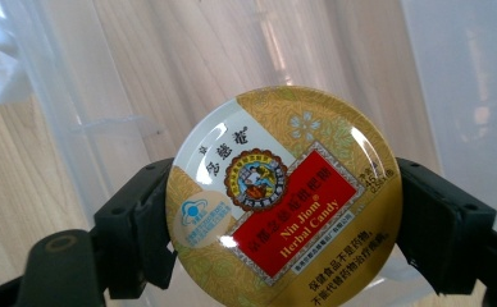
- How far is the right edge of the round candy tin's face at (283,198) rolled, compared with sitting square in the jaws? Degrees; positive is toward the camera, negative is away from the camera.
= 0
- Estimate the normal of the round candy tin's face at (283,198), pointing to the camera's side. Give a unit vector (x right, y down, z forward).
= [-0.02, 0.05, -1.00]
